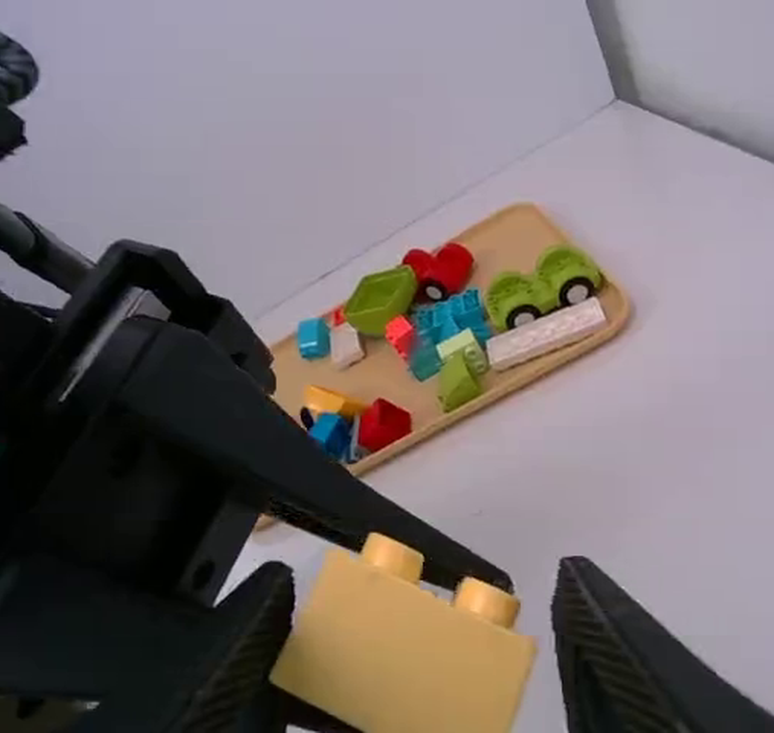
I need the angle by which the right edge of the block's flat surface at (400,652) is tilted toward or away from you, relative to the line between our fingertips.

1° toward me

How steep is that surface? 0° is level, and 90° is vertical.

39°

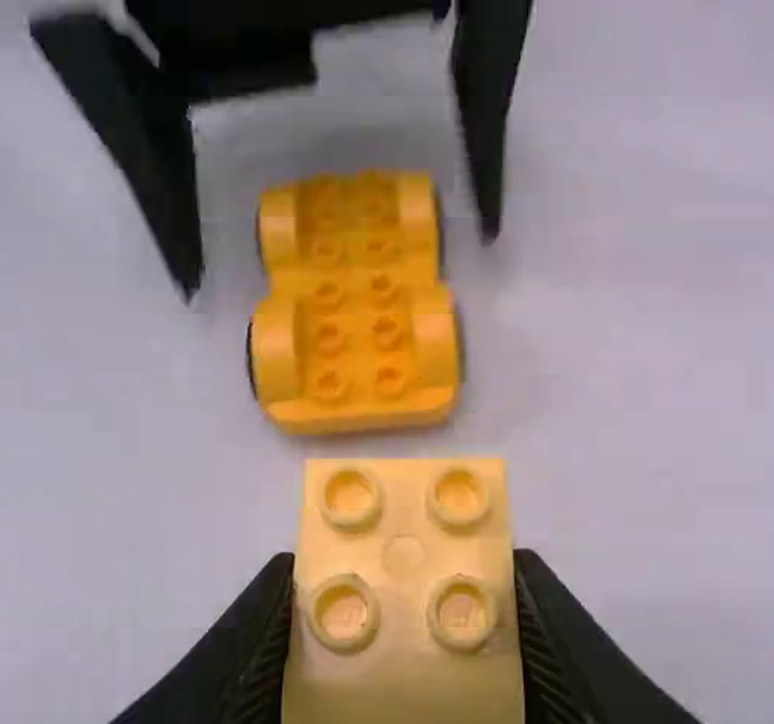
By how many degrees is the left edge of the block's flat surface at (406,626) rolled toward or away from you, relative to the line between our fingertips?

0°

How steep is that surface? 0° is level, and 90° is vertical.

2°

